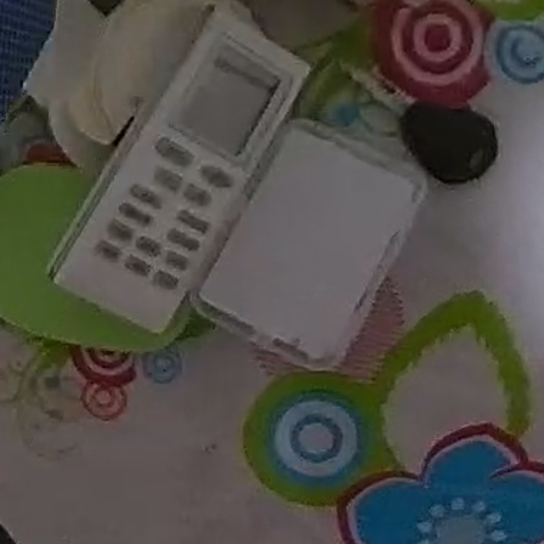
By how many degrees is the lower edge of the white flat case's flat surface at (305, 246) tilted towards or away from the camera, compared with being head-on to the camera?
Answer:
towards the camera by 5°
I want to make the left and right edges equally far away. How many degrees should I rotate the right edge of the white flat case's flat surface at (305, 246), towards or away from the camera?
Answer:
turn it away from the camera by 5°
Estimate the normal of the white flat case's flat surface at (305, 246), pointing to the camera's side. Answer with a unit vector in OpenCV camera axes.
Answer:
[-0.13, -0.07, -0.99]
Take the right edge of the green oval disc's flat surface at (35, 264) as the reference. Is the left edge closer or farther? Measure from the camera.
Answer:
farther
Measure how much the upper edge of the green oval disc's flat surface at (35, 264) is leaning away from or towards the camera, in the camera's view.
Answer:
away from the camera by 3°
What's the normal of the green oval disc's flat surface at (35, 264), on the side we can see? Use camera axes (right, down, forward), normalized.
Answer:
[-0.11, -0.04, -0.99]
